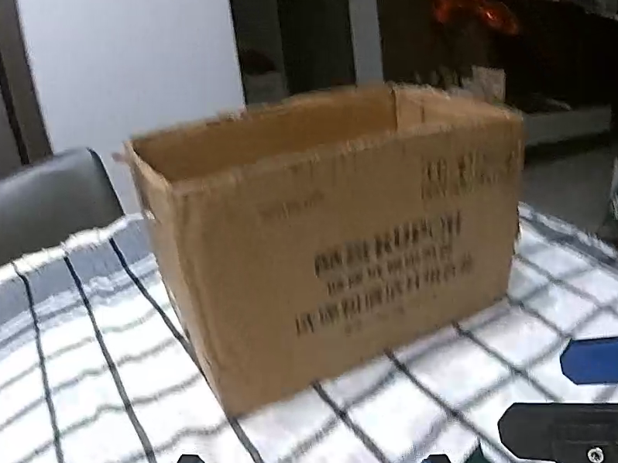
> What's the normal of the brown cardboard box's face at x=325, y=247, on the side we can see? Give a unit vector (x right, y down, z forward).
x=0.44, y=0.37, z=-0.82
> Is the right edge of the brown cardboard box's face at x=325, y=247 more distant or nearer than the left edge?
More distant
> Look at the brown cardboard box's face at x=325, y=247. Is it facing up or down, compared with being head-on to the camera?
Down
